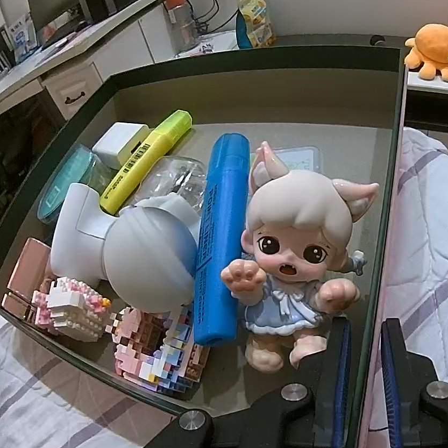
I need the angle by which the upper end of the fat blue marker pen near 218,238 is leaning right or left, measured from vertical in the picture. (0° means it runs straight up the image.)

7° right.

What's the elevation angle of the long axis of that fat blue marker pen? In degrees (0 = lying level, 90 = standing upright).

6°.

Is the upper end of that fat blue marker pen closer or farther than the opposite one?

Farther.

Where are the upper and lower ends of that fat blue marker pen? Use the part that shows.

236,132 and 211,346

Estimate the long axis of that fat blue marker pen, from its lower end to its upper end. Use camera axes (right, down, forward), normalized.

[0.11, -0.86, 0.50]

